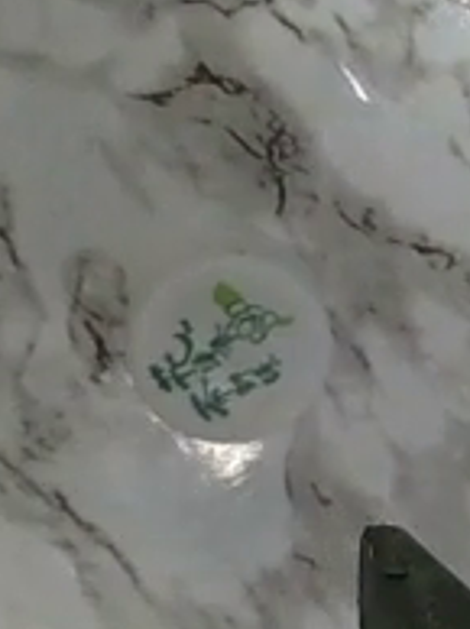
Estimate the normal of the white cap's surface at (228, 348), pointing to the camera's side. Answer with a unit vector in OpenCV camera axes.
(0.04, 0.34, -0.94)
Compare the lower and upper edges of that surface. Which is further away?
The lower edge.
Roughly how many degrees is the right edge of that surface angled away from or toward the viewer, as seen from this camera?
Away from the viewer by 2°.
